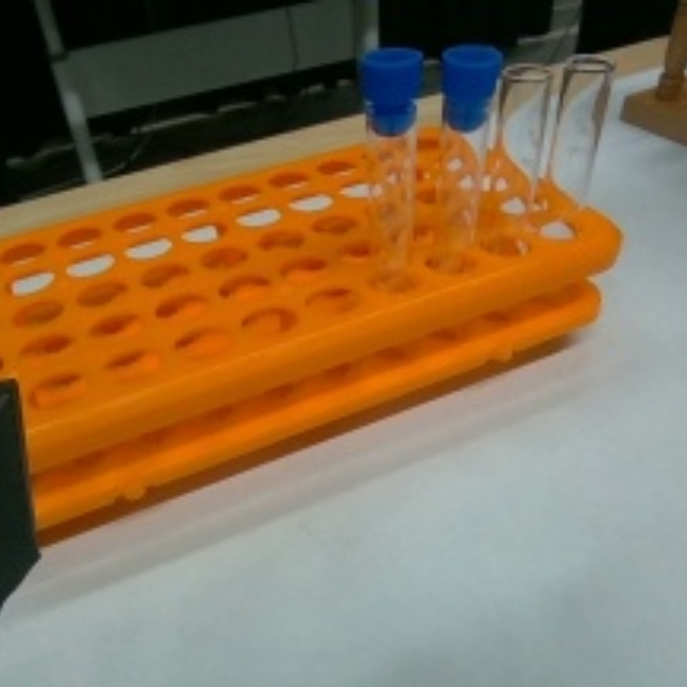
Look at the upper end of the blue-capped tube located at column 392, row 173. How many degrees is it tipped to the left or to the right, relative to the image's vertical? 1° left
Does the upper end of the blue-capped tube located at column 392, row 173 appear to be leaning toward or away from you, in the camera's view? Toward
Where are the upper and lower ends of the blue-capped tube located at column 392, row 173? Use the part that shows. column 390, row 48 and column 393, row 288
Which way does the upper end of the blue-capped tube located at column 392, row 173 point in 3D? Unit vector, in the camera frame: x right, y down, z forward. (-0.06, -0.73, -0.68)
